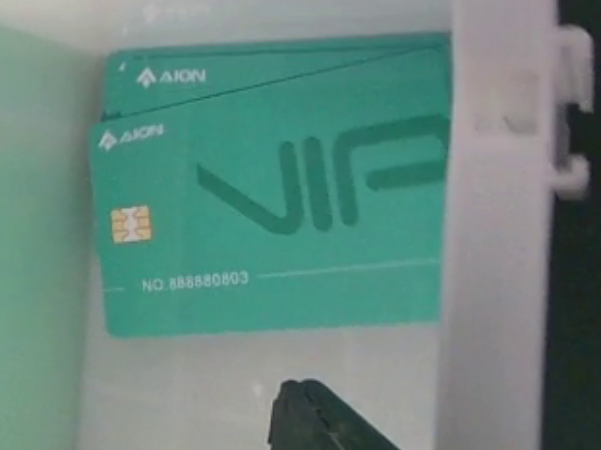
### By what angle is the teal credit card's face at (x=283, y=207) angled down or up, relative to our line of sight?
1° down

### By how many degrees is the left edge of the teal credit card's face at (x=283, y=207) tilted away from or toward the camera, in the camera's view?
20° away

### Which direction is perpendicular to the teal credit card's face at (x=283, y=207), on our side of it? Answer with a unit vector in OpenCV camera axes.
[-0.32, 0.03, -0.95]

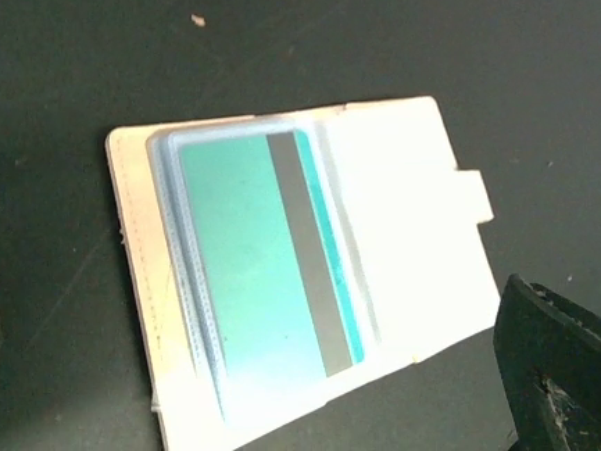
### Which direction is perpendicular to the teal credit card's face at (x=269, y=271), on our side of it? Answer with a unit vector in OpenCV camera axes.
[0.56, -0.13, -0.82]

